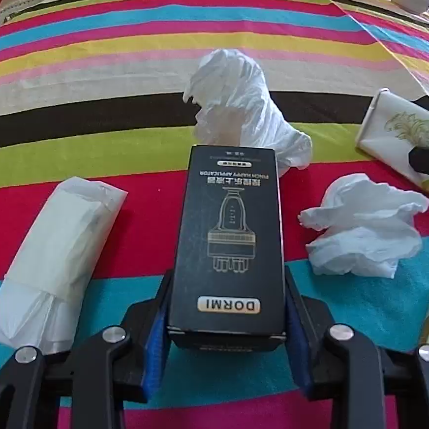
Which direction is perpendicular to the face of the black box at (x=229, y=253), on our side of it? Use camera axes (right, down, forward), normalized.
x=0.02, y=-0.55, z=-0.83
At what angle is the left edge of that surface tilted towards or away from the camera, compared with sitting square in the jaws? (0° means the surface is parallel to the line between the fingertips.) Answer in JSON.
{"direction": "towards", "degrees": 3}
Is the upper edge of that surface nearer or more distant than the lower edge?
More distant
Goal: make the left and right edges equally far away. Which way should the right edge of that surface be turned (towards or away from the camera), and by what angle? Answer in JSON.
{"turn": "towards", "degrees": 4}
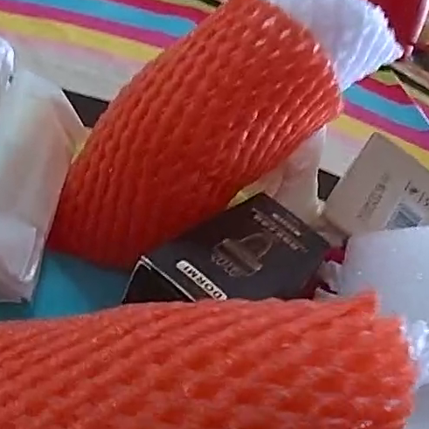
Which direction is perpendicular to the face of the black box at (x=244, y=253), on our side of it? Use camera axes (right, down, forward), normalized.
x=0.37, y=-0.75, z=-0.55
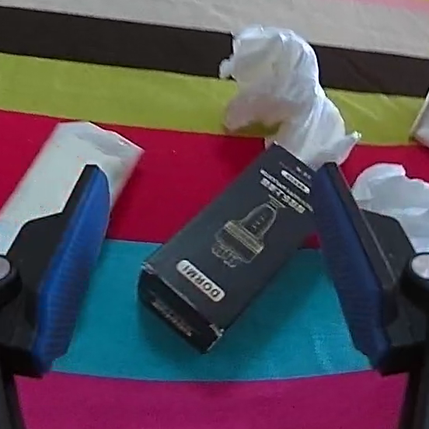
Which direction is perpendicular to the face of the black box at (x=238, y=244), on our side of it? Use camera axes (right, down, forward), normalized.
x=0.19, y=-0.46, z=-0.87
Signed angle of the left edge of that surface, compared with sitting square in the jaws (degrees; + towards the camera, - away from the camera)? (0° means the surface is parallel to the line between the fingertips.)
10
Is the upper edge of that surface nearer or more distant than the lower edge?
More distant
